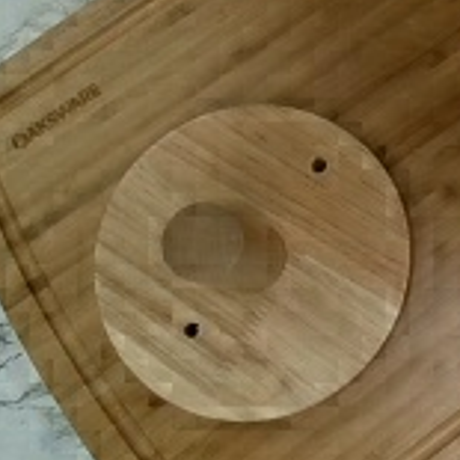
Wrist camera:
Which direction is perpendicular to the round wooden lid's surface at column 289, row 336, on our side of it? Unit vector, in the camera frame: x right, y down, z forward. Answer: x=-0.30, y=-0.14, z=-0.95
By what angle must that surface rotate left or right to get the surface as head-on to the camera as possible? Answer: turn it right by 14°
